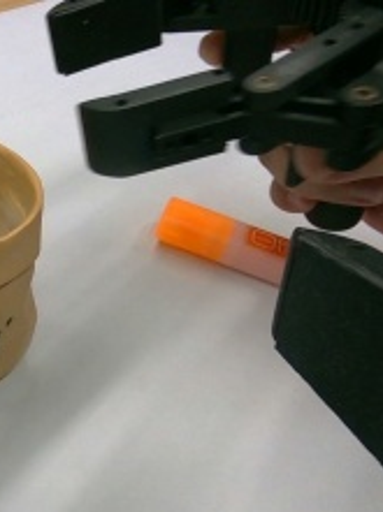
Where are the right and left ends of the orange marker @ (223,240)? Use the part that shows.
(288,264) and (162,218)
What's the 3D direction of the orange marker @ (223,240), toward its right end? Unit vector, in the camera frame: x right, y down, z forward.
[0.93, 0.36, 0.04]
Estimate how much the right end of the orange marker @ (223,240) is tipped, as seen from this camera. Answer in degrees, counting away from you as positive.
5
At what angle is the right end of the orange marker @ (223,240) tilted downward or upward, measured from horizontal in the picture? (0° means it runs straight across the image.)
down by 20°
